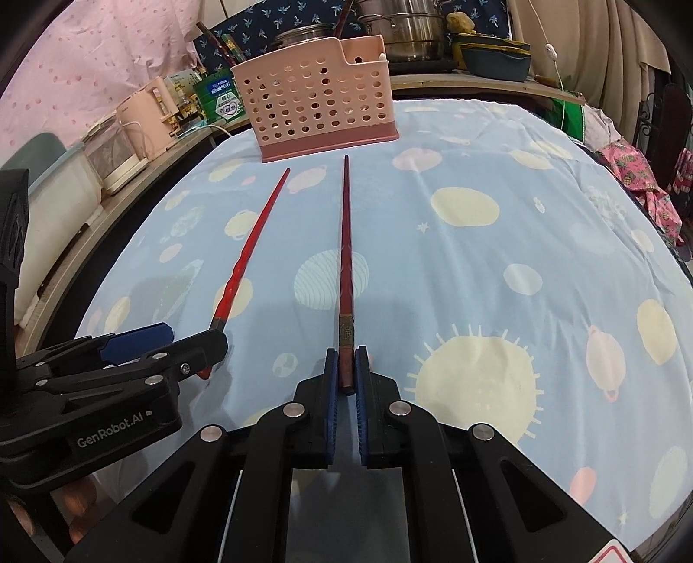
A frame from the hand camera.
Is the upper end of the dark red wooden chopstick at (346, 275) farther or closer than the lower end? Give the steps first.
Ends: upper (346, 156); lower (346, 394)
Axis, lower to upper (right, down, forward): (0.00, -0.76, 0.65)
Result: farther
